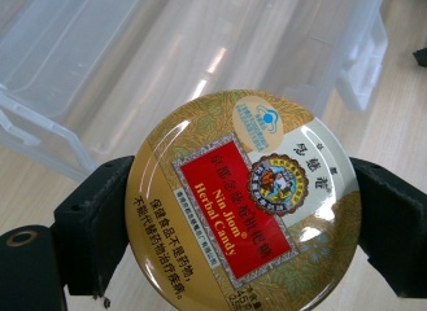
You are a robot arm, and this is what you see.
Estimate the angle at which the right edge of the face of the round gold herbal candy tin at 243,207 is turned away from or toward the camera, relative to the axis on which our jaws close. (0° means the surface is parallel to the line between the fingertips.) 1° toward
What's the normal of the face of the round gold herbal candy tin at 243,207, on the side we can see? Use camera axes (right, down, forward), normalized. (-0.02, -0.14, -0.99)
